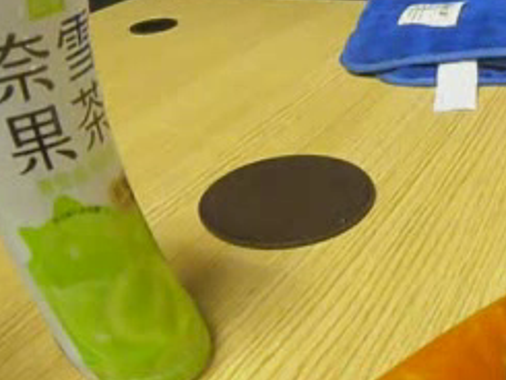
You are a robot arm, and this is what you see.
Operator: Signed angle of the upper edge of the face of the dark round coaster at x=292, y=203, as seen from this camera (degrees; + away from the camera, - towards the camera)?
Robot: 59
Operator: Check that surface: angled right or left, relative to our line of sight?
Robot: Left
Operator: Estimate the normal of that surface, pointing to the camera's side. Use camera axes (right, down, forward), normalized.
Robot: x=-0.19, y=-0.86, z=-0.48
